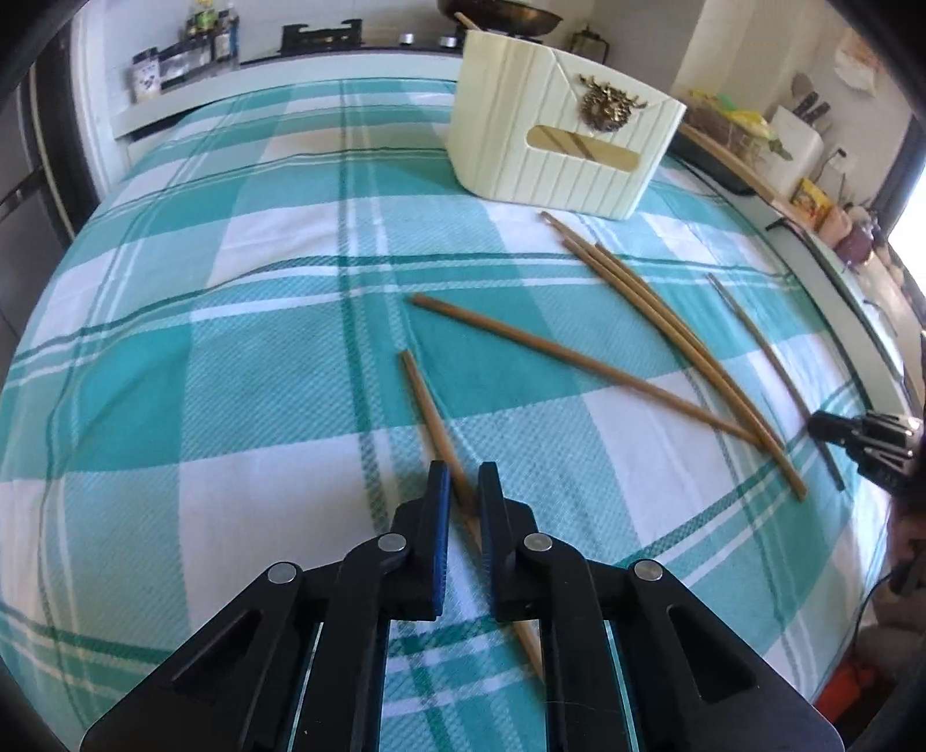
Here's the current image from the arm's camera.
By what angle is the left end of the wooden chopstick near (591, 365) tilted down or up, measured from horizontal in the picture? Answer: 23° up.
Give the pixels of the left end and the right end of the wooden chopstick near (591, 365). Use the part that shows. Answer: (410, 296) and (762, 445)
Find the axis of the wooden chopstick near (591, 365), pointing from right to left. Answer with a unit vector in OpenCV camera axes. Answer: x=-0.94, y=-0.35, z=0.03
